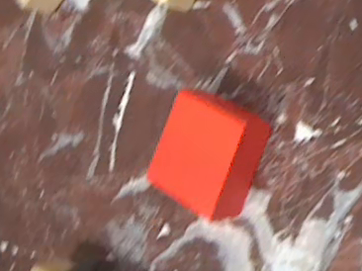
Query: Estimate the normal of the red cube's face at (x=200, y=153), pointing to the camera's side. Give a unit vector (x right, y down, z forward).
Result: (-0.66, -0.06, -0.75)
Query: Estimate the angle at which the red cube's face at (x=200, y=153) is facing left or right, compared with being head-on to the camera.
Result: 40 degrees left.
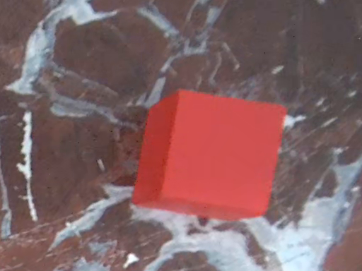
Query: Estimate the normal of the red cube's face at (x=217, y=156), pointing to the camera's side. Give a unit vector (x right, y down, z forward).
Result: (0.53, -0.21, -0.82)
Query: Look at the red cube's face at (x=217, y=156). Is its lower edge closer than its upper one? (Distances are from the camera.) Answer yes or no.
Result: Yes.
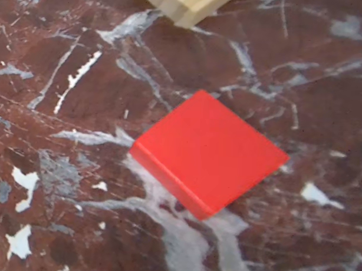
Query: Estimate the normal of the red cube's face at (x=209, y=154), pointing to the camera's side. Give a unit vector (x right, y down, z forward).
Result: (0.18, -0.32, -0.93)
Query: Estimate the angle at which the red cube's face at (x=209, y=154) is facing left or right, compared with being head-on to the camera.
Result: 14 degrees right.
